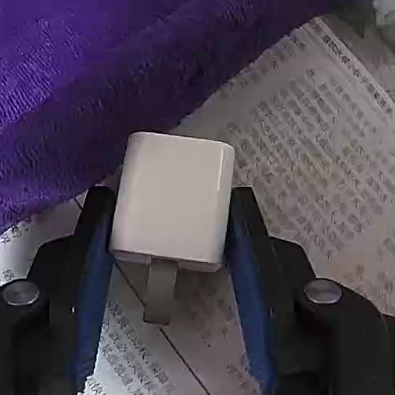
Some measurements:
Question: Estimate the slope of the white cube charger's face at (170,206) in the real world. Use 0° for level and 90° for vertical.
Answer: 2 degrees

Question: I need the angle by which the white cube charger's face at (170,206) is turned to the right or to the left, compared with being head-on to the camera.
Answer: 4 degrees to the right

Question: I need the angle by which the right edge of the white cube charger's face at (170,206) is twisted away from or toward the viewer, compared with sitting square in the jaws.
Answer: 3 degrees away from the viewer

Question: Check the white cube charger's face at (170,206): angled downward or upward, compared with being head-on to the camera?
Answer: Upward

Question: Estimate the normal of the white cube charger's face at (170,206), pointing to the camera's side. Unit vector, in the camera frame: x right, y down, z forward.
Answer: [0.12, -0.20, -0.97]

